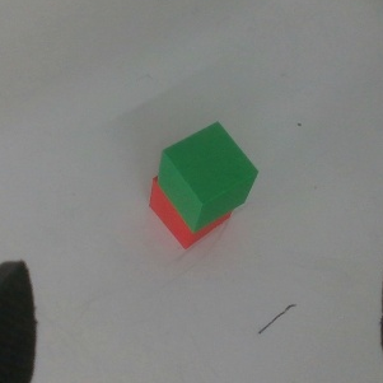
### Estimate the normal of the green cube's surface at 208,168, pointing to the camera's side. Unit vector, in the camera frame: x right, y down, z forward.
x=0.15, y=-0.34, z=-0.93

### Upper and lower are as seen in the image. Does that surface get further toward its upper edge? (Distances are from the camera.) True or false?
True

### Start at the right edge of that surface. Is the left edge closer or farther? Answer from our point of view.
Closer

